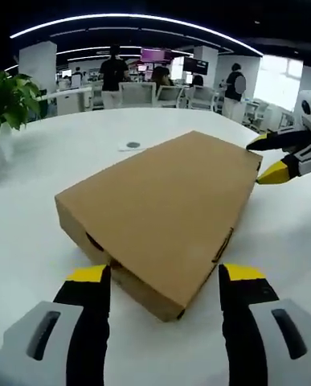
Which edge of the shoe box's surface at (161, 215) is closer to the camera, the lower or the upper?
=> lower
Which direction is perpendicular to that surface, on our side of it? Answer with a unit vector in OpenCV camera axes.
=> [0.09, -0.78, -0.62]
